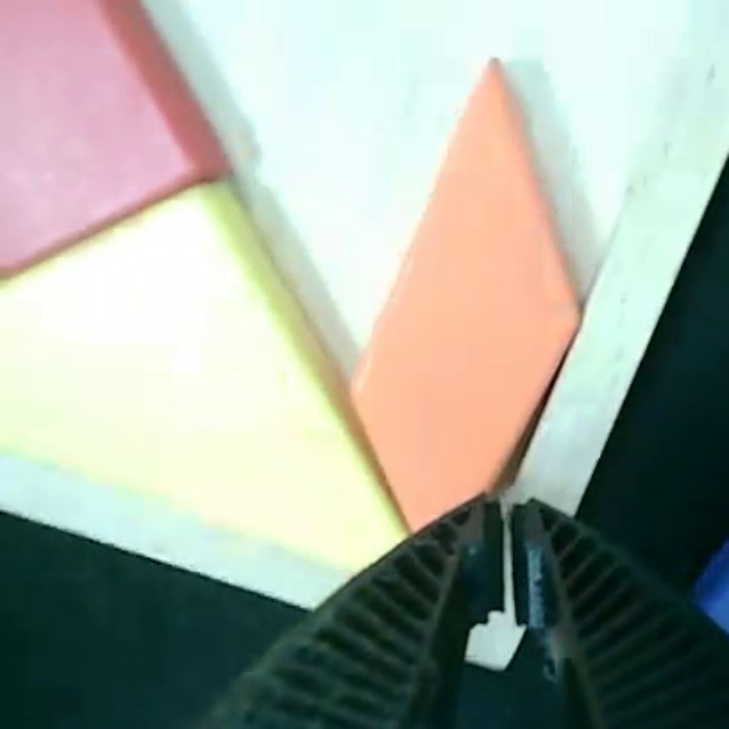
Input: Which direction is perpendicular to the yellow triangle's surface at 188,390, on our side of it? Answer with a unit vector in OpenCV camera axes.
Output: [-0.24, 0.29, -0.92]
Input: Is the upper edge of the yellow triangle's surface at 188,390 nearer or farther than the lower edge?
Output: nearer
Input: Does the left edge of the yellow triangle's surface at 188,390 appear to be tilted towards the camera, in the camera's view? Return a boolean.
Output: false
